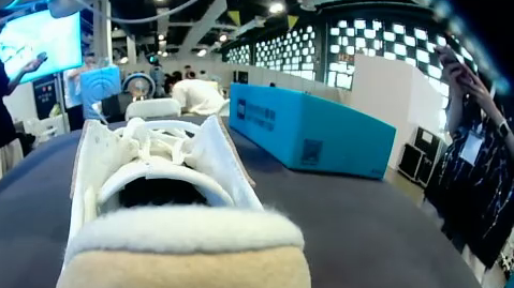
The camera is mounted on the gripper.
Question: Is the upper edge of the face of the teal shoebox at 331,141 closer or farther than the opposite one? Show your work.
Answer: Normal (right, down, forward): [0.40, 0.28, -0.87]
Result: closer

